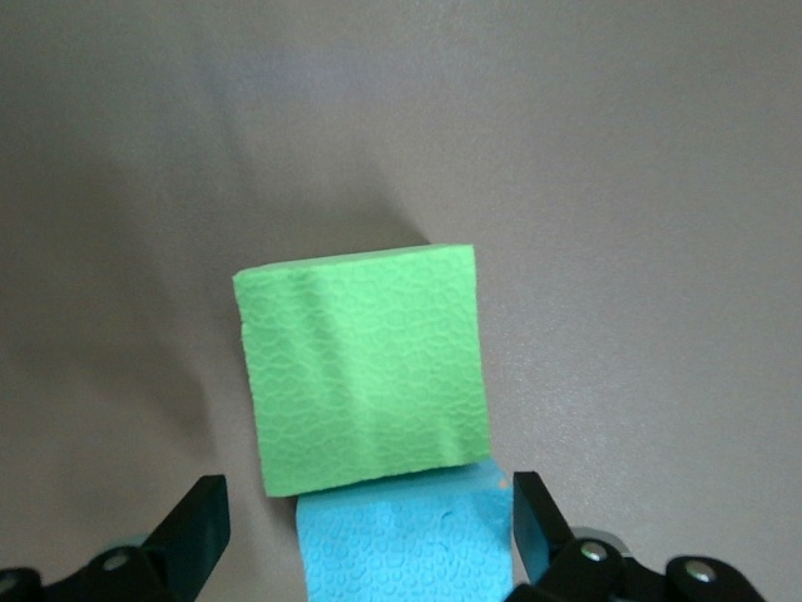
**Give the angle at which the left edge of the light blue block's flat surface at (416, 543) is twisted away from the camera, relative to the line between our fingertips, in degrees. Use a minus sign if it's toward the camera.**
-4

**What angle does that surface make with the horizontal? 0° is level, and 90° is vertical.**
1 degree

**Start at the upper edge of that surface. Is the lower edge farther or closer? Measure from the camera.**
farther

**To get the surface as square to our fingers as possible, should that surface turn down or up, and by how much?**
turn it up by 2 degrees

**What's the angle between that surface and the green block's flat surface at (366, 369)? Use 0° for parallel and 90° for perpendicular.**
1 degree

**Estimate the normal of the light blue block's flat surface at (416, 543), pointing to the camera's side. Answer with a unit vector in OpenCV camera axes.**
x=0.07, y=0.15, z=-0.99

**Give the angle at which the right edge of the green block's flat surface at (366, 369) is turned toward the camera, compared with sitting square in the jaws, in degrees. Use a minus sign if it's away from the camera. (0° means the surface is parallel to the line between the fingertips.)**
-4

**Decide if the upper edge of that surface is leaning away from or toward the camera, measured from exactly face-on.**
toward

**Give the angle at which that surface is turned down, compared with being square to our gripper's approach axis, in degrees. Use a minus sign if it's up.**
1

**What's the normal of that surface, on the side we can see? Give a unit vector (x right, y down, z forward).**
x=0.07, y=0.13, z=-0.99

